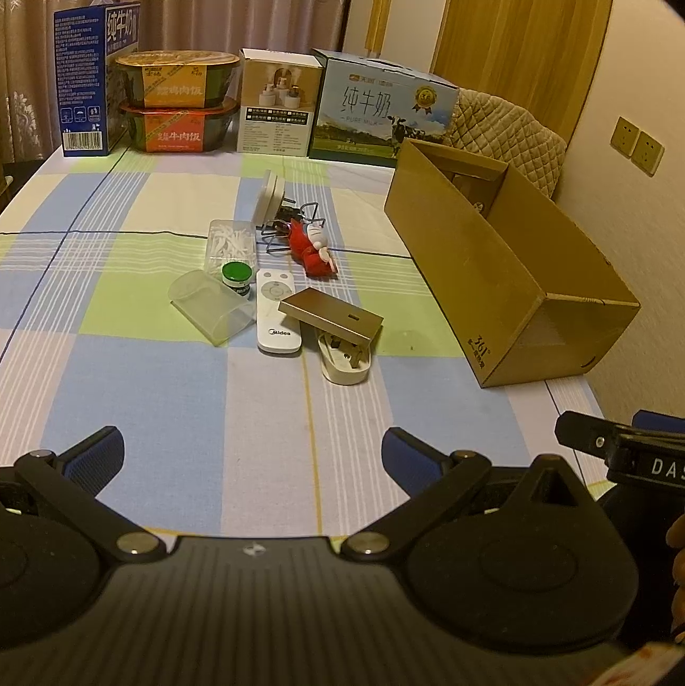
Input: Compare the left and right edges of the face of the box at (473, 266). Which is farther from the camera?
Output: The left edge.
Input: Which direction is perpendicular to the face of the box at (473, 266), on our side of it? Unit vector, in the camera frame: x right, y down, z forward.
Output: [-0.95, 0.05, -0.31]
